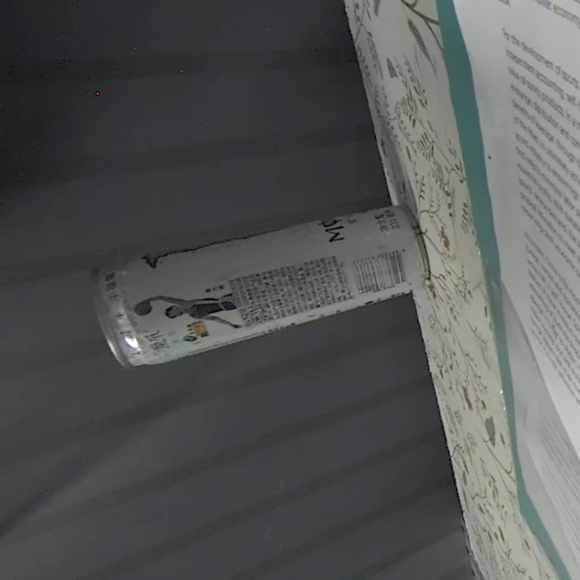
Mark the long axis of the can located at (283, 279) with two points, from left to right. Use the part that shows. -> (102, 329) and (421, 242)
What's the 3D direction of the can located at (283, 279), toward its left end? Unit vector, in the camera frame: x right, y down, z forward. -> (-0.95, 0.30, 0.01)
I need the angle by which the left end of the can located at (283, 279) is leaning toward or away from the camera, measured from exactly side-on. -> away by 1°
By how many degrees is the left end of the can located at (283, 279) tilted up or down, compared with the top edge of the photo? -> down by 15°
